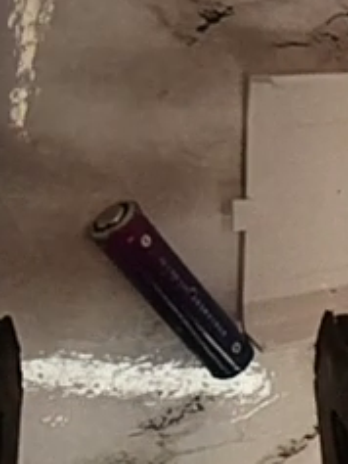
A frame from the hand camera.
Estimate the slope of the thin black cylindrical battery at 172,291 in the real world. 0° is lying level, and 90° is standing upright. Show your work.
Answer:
Ends: lower 242,370; upper 105,209
Axis, upper to lower (right, down, forward): x=0.55, y=0.71, z=0.44
Up: x=0.30, y=0.31, z=-0.90
Result: 1°
